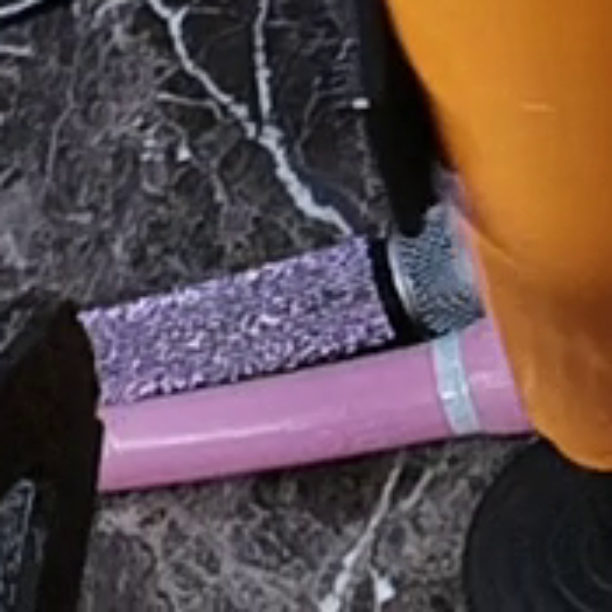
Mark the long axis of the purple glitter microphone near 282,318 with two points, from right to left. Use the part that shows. 471,270 and 91,359
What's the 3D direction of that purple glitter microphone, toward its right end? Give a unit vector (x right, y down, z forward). (0.95, -0.25, -0.19)
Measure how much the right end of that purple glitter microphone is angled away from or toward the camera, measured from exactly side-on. toward the camera by 13 degrees
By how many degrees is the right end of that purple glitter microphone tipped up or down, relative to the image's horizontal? up by 13 degrees
